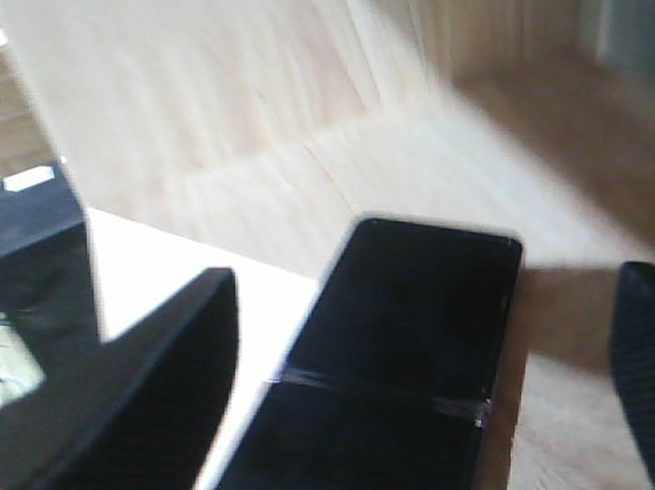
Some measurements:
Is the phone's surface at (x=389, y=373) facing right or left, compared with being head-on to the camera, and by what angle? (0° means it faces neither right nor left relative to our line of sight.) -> 10 degrees left
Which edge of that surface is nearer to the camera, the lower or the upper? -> Lower
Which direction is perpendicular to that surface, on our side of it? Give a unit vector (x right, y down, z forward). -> x=-0.19, y=-0.74, z=-0.65
